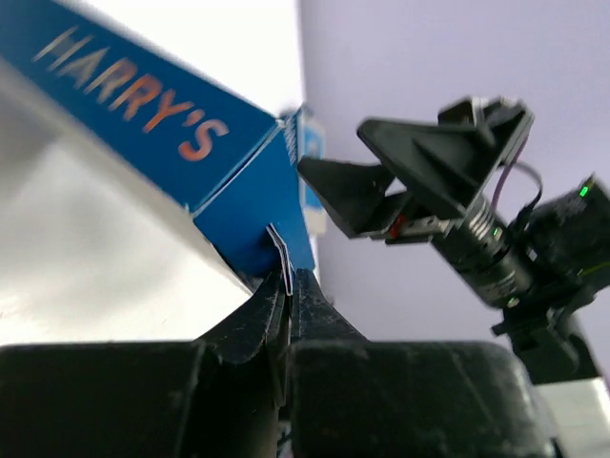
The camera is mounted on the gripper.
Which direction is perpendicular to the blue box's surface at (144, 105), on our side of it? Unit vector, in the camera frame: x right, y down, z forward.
[-0.08, -0.40, -0.91]
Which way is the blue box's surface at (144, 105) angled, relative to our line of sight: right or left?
Left
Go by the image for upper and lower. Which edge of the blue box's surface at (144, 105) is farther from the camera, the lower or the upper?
The upper edge
